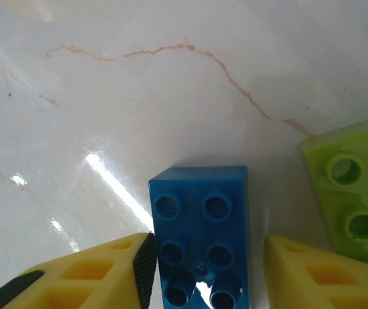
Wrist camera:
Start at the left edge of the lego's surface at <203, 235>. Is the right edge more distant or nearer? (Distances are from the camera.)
nearer
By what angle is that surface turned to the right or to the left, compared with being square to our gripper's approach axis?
12 degrees left
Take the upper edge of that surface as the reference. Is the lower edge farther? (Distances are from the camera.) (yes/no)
yes
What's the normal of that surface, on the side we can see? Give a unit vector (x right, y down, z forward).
(-0.29, 0.15, -0.94)
